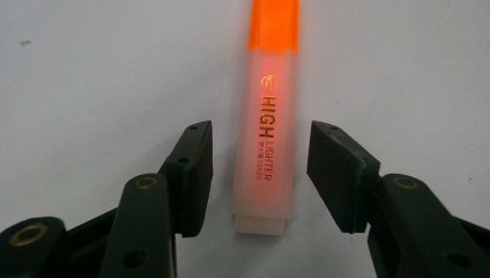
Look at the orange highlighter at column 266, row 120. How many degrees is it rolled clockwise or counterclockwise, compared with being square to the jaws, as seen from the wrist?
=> Clockwise by 4 deg.
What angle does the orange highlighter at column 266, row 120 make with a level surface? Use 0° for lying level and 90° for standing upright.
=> 4 deg.
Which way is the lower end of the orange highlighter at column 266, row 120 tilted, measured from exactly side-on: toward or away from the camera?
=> Toward the camera.
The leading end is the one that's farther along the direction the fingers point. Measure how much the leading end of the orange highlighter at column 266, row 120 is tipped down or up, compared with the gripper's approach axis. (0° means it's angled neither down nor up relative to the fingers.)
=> Up by 66 deg.
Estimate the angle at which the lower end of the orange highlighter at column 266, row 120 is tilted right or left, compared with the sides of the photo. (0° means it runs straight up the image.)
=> Left by 3 deg.
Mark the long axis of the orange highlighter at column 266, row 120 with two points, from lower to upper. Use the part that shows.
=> column 260, row 233 and column 273, row 0
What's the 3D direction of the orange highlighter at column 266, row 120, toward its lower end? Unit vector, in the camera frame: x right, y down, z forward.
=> (-0.07, 0.99, -0.11)
